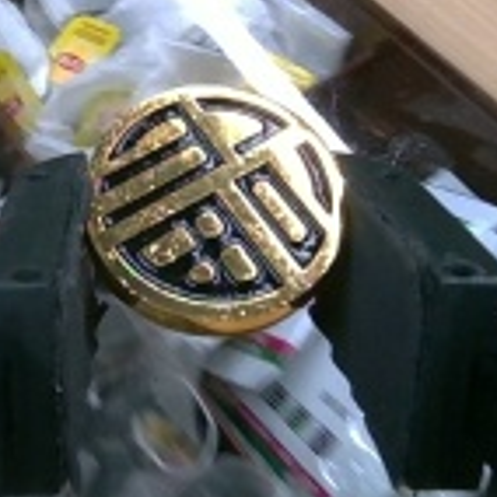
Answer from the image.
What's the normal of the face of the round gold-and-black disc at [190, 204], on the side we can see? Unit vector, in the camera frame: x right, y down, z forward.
x=0.05, y=-0.42, z=-0.90
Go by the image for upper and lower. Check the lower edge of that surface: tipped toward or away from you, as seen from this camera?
Toward
